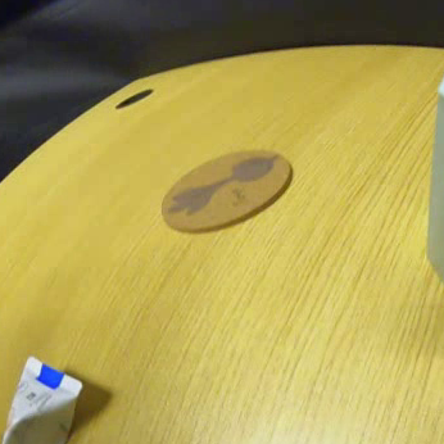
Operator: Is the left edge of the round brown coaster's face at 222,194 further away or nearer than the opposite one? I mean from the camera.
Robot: Further away.
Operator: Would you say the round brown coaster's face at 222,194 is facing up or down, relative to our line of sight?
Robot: Up.
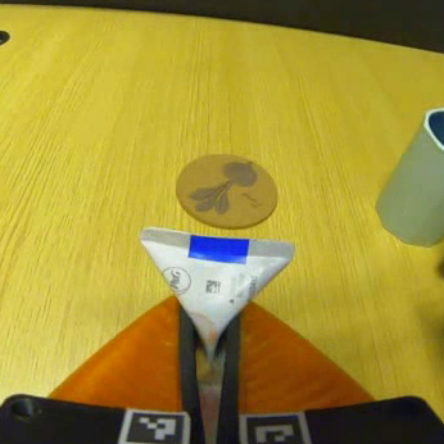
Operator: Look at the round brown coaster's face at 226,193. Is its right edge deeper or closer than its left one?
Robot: Deeper.
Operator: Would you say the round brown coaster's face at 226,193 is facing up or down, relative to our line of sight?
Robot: Up.
